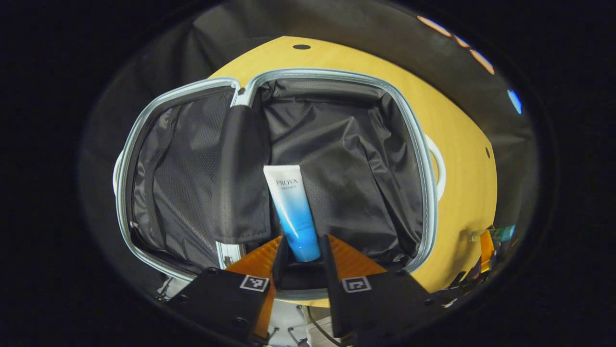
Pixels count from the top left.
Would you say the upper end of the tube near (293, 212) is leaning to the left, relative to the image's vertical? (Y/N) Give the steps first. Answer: Ends: upper (280, 162); lower (309, 261)
Result: Y
